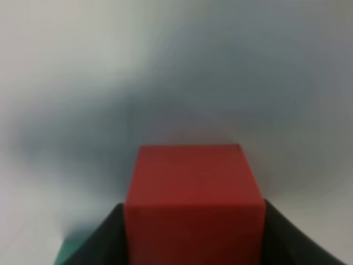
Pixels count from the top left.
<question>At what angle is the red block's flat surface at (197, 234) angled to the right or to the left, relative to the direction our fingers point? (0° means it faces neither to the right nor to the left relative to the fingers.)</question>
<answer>right by 1°</answer>
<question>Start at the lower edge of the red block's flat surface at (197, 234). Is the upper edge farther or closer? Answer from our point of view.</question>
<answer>closer</answer>
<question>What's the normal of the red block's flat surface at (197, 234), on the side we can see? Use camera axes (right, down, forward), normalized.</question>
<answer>x=0.03, y=0.30, z=-0.95</answer>
